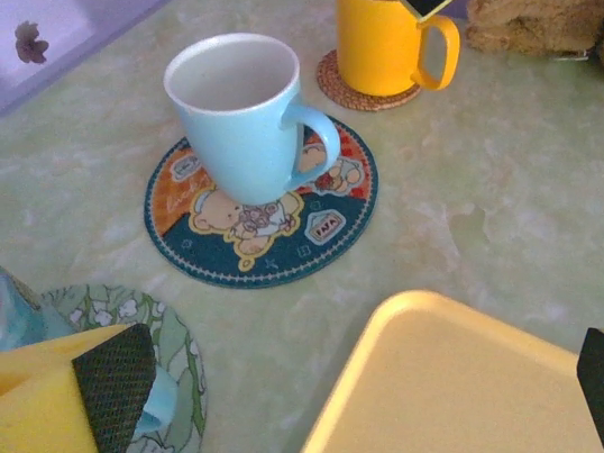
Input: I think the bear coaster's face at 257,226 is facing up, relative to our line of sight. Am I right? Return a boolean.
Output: true
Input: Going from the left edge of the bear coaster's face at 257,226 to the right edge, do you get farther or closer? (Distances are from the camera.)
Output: closer
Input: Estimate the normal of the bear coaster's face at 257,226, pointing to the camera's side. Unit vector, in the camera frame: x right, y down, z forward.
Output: [-0.10, -0.56, -0.82]
